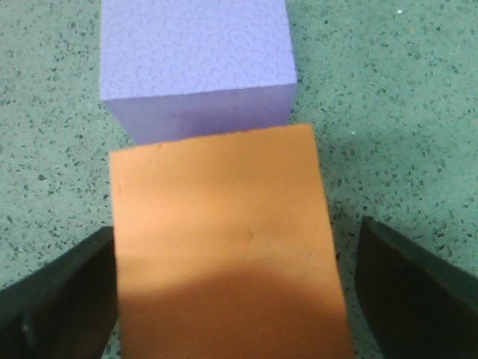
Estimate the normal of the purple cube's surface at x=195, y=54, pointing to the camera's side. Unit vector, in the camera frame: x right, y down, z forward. [-0.04, -0.27, -0.96]
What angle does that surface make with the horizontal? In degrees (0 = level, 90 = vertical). 1 degree
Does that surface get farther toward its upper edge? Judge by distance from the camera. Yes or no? yes
